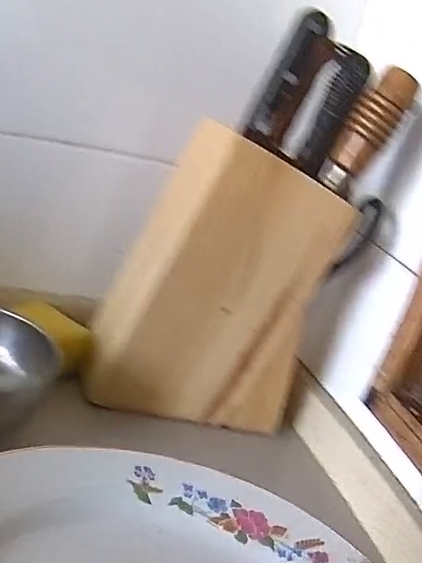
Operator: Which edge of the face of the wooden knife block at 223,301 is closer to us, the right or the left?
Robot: left
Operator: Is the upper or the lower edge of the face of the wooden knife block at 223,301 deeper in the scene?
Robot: lower
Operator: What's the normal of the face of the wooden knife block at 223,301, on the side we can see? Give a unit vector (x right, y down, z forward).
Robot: [0.29, 0.39, -0.87]
